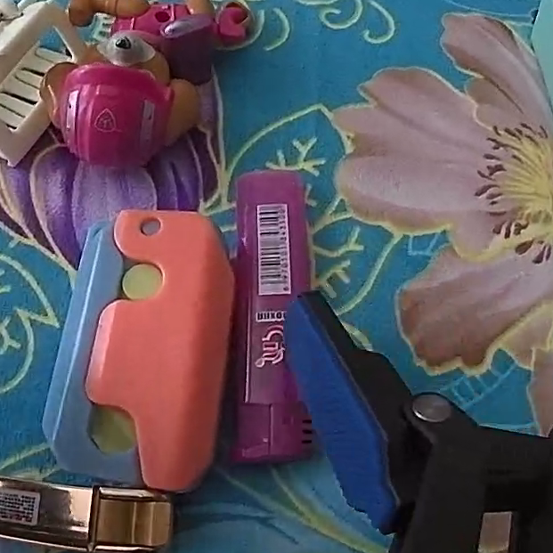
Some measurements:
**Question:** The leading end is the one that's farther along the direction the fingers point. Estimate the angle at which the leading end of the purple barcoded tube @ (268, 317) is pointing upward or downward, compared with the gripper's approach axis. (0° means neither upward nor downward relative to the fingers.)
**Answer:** up by 41 degrees

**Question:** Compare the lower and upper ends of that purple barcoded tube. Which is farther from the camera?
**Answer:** upper

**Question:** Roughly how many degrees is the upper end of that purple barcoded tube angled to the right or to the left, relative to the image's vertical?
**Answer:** right by 3 degrees

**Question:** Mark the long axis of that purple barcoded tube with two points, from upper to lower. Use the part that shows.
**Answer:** (271, 170) and (257, 463)

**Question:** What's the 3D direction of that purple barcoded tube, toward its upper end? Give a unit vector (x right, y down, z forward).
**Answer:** [0.01, -0.92, 0.39]

